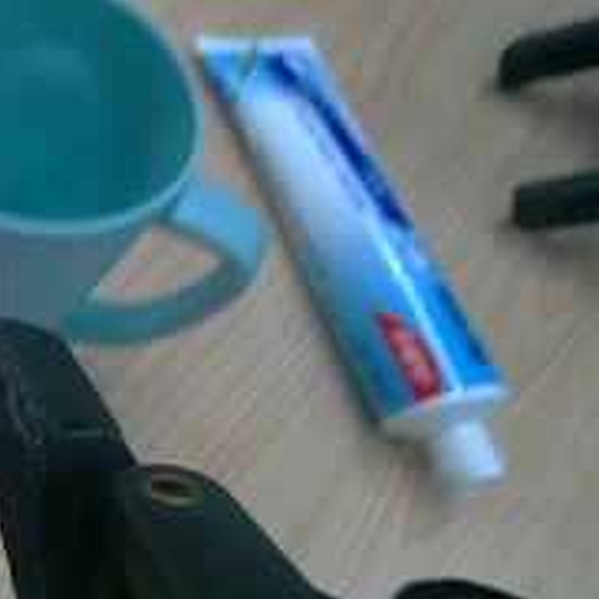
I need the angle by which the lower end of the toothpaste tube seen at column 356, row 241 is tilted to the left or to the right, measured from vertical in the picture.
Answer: 26 degrees to the right
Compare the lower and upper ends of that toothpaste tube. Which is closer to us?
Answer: the lower end
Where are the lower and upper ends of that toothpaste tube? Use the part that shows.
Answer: column 472, row 485 and column 243, row 8
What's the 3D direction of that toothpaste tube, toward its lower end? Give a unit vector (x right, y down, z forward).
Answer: x=0.34, y=0.85, z=-0.40
